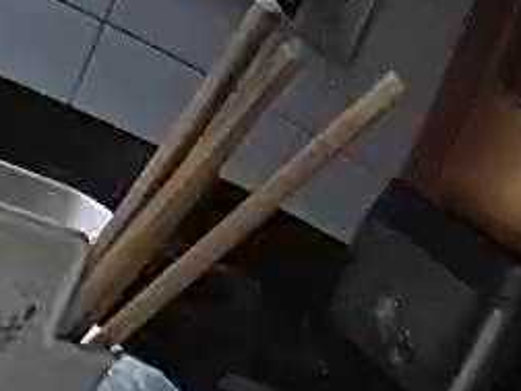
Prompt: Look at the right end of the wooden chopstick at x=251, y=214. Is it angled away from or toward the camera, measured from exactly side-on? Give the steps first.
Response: Ends: right x=401, y=78; left x=96, y=348
Axis, left to right (right, down, forward): [0.72, -0.61, -0.33]
Result: Toward the camera.

